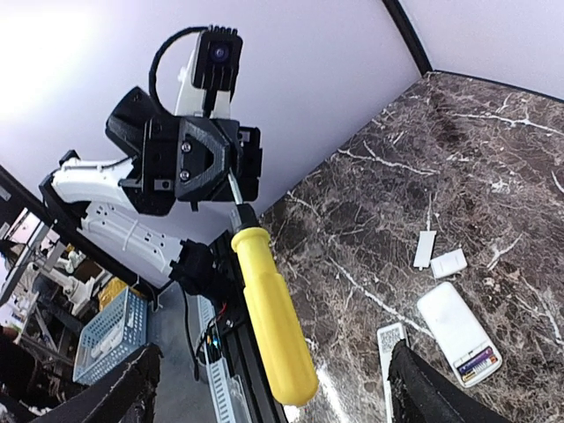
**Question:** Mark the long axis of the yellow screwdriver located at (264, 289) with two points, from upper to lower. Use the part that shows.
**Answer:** (229, 171) and (302, 405)

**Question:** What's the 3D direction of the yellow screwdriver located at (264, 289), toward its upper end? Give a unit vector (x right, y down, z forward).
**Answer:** (-0.30, -0.73, 0.61)

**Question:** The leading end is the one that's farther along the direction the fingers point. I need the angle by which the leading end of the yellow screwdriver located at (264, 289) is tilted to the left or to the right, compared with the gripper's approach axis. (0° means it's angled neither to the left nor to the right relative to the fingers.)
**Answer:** 18 degrees left

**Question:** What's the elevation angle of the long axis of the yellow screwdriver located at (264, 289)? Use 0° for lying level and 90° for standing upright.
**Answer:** 17 degrees

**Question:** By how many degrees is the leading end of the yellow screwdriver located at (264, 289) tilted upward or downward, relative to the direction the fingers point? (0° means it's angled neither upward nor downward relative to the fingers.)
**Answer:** 25 degrees up

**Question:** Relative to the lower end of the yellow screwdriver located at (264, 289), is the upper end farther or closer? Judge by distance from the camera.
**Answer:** Farther

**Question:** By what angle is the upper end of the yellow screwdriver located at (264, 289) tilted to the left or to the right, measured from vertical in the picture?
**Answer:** 17 degrees left

